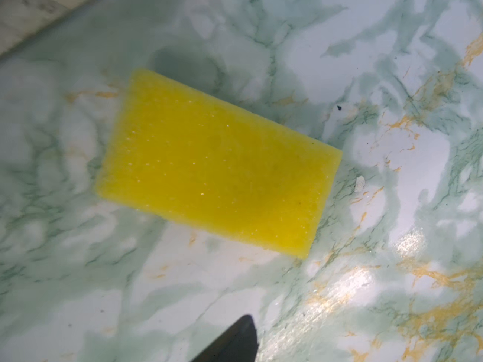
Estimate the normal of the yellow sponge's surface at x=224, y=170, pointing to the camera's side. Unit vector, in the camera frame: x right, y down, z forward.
x=-0.30, y=0.10, z=-0.95
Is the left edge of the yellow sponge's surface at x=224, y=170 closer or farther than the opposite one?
farther
